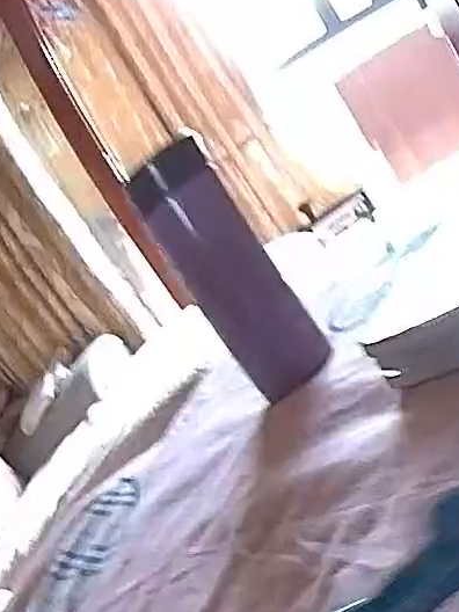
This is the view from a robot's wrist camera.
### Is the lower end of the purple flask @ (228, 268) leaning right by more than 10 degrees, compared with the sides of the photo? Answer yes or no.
yes

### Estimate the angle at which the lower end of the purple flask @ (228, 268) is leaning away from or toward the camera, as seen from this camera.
0 degrees

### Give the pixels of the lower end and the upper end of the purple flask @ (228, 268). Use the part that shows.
(306, 381) and (157, 153)

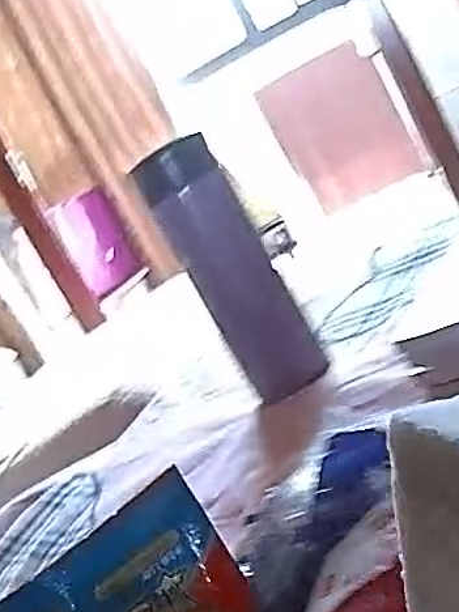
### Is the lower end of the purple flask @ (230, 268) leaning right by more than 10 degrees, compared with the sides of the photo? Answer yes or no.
yes

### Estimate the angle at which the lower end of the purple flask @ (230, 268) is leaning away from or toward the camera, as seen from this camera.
away by 4 degrees

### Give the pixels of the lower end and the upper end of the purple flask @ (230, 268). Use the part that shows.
(298, 391) and (167, 145)

